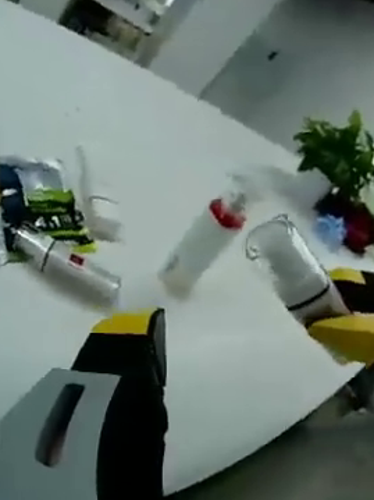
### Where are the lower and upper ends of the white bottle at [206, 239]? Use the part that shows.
[168, 287] and [244, 192]

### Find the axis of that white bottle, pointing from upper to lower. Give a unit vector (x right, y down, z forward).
(-0.52, 0.66, 0.54)

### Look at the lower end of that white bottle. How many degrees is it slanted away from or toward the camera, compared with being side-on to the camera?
Away by 30°.

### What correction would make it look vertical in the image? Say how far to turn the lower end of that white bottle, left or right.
Turn it right by 39°.

